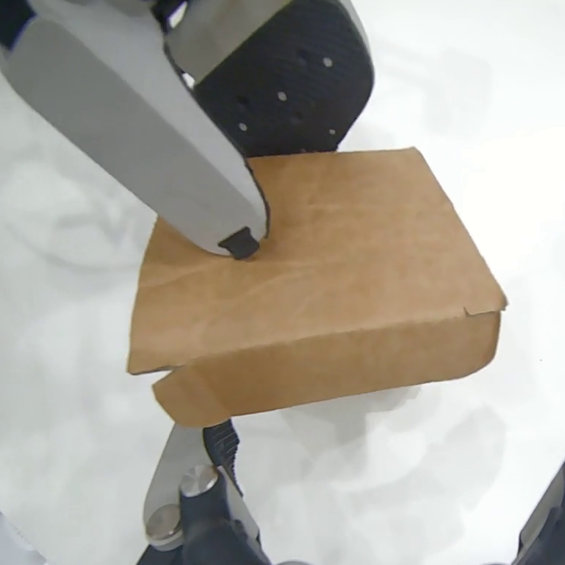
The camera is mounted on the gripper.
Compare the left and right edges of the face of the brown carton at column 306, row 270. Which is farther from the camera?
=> Left.
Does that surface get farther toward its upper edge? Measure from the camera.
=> Yes.
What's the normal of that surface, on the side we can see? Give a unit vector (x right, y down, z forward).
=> x=-0.24, y=-0.67, z=-0.70
